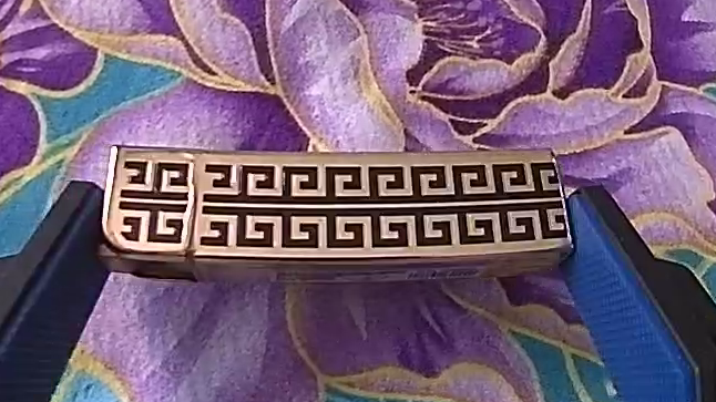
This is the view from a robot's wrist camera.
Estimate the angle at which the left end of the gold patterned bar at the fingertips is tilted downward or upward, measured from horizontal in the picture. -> 1 deg downward
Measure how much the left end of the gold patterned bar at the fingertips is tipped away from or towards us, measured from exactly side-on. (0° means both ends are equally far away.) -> 6 deg towards us
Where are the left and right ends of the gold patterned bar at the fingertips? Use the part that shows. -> x=104, y=212 and x=570, y=207
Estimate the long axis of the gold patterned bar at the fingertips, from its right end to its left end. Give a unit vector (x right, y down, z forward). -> x=-0.99, y=0.01, z=-0.12
